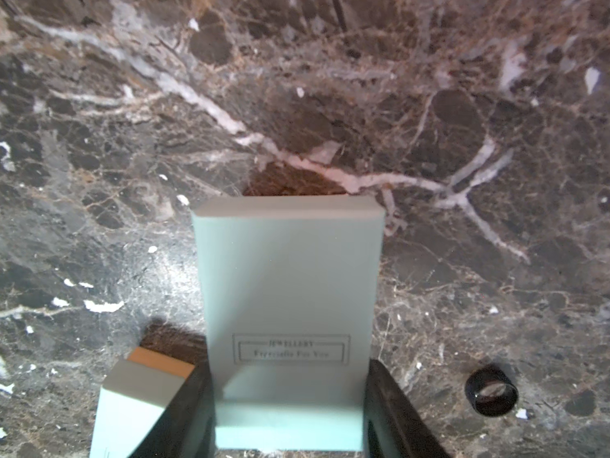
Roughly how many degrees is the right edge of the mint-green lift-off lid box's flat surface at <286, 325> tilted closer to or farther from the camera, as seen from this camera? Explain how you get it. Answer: Normal (right, down, forward): x=0.06, y=0.31, z=-0.95
Result: 0°.
